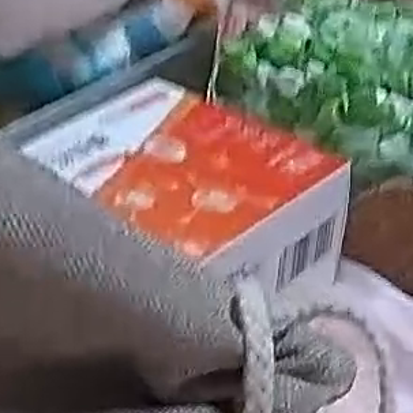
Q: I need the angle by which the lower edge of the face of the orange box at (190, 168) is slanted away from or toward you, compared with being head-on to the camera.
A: 60 degrees toward.
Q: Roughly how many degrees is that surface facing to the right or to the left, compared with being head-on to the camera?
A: 7 degrees right.
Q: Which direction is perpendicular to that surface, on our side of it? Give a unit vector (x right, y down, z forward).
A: [0.08, -0.84, -0.53]
